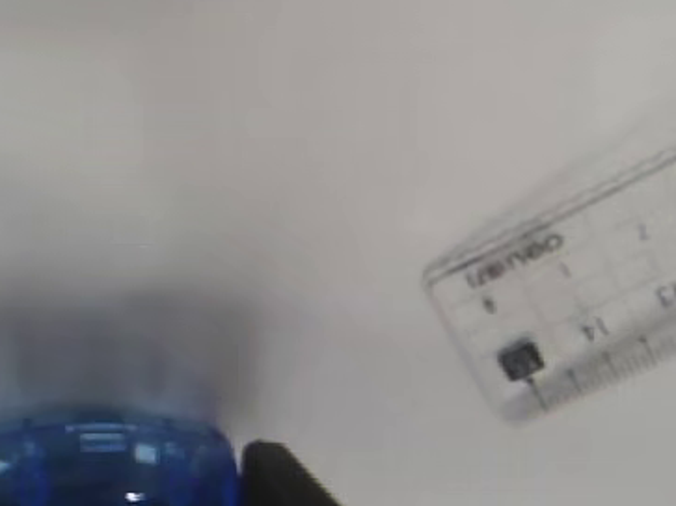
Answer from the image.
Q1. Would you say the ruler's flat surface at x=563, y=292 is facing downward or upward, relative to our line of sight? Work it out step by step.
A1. Normal (right, down, forward): (0.28, 0.43, -0.86)
Result: Downward.

